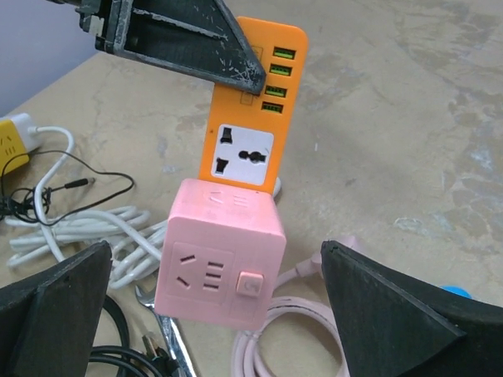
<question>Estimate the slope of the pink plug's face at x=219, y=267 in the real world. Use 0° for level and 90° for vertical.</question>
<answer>51°</answer>
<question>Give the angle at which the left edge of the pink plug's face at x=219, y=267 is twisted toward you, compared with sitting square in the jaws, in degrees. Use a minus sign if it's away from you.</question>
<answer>-3</answer>
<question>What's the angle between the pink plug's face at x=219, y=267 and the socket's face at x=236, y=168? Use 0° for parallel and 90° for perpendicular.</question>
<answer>3°</answer>
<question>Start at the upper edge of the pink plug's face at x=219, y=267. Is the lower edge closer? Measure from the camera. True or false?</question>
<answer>False</answer>
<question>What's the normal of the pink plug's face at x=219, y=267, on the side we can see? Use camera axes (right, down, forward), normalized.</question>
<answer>(0.03, 0.27, -0.96)</answer>
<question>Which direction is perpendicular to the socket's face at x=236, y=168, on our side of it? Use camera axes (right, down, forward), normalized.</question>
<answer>(0.05, 0.31, -0.95)</answer>
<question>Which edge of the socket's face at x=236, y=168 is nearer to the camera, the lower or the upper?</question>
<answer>Upper</answer>
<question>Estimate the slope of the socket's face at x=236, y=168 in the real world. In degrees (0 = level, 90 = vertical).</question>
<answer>54°</answer>
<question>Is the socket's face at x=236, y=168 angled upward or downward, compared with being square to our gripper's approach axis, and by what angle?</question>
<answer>Up by 29°</answer>
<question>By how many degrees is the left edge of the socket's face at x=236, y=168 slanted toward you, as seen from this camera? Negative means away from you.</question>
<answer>1</answer>
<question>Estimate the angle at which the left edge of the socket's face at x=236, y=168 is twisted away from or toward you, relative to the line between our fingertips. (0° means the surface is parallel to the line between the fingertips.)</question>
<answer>Away by 2°</answer>
